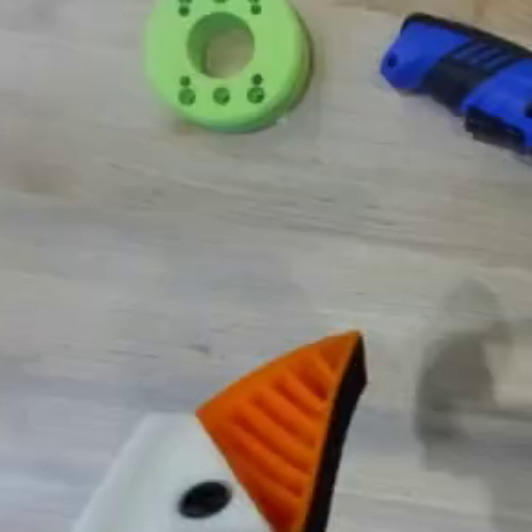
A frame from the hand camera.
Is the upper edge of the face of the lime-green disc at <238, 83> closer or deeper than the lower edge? Deeper
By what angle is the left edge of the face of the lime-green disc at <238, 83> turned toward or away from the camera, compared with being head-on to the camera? Away by 21°
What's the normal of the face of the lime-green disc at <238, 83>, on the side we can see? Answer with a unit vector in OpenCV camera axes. [-0.33, -0.11, -0.94]
